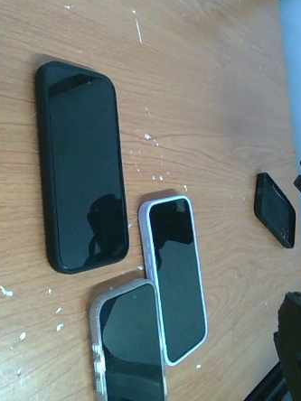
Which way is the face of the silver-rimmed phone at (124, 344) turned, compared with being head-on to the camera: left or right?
Right.
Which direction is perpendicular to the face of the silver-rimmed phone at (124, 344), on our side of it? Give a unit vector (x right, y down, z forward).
x=0.80, y=-0.05, z=-0.60
